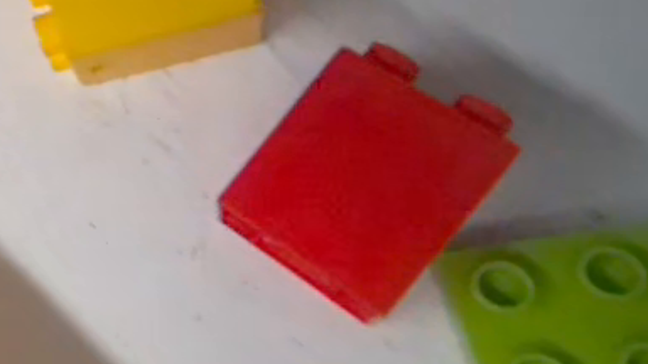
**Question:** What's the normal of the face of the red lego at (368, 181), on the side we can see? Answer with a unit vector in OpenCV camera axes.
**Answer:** x=0.07, y=-0.13, z=-0.99

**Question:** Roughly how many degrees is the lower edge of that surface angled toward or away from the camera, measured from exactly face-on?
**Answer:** 8° toward the camera

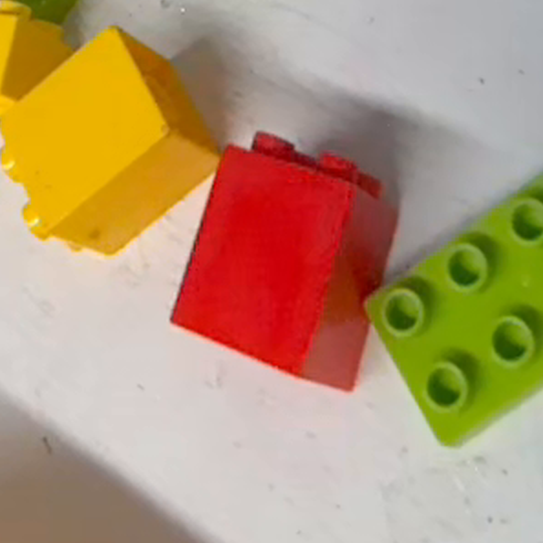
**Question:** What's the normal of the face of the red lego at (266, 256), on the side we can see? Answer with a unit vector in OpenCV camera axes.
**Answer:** x=-0.37, y=-0.13, z=-0.92

